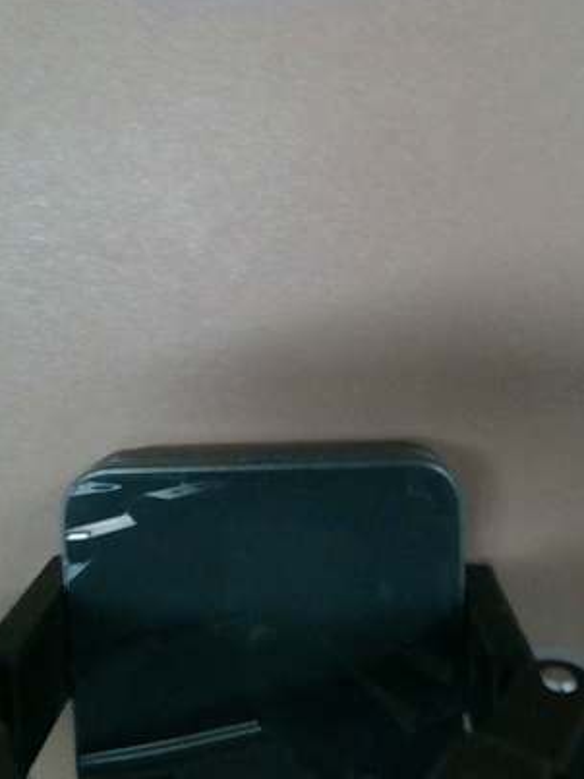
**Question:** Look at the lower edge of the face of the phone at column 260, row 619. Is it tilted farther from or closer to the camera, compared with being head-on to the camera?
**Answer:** Farther

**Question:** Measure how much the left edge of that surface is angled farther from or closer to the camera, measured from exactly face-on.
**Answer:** Farther by 4°

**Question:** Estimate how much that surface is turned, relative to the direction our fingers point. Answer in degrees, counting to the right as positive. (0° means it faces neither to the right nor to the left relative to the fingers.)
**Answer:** 0

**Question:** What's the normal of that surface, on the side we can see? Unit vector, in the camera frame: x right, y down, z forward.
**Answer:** x=-0.03, y=0.08, z=-1.00

